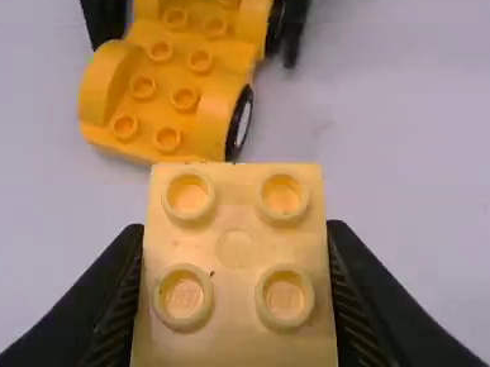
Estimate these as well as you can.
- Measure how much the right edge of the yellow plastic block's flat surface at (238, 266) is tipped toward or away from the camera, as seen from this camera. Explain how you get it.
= Normal (right, down, forward): (0.00, -0.30, -0.95)
Result: Toward the camera by 1°
